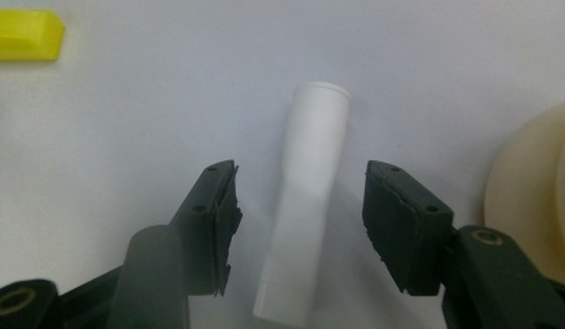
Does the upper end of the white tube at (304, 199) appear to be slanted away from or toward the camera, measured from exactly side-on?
away from the camera
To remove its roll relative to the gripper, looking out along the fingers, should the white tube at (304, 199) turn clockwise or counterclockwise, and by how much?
turn it counterclockwise by 14 degrees
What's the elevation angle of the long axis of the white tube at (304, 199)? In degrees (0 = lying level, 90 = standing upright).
1 degree
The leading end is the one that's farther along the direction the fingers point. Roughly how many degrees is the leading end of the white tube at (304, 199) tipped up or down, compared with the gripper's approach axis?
up by 59 degrees
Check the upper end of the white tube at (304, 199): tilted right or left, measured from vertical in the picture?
right
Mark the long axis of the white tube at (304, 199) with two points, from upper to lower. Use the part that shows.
(327, 83) and (280, 323)
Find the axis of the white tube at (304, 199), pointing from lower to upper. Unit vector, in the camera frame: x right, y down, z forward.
(0.21, -0.95, 0.22)
